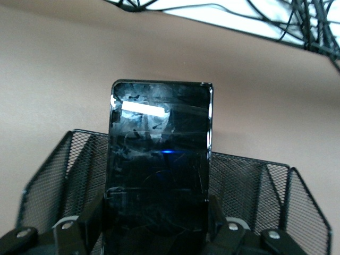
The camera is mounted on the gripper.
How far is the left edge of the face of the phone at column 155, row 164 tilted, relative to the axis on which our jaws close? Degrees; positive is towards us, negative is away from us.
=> -2
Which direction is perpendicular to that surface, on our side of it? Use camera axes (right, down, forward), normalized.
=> (-0.03, -0.05, -1.00)
